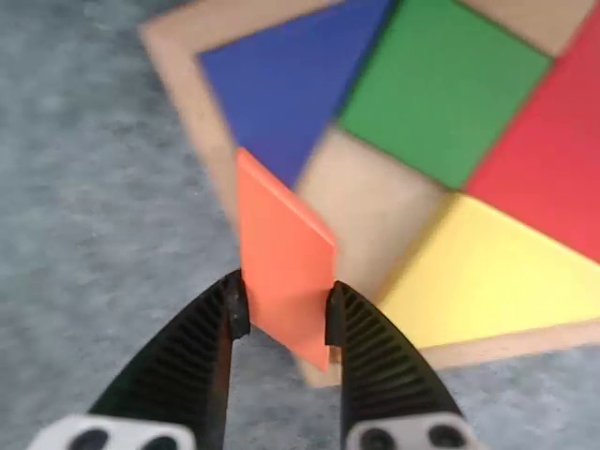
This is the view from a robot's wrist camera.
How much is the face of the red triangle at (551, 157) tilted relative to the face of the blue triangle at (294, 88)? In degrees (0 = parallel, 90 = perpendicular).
3°
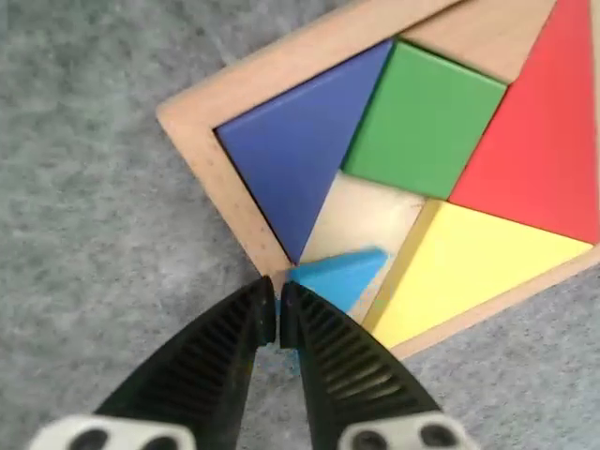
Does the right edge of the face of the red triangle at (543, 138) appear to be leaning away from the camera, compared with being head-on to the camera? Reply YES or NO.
YES
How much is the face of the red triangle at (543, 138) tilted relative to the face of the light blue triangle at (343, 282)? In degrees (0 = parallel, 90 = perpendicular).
6°
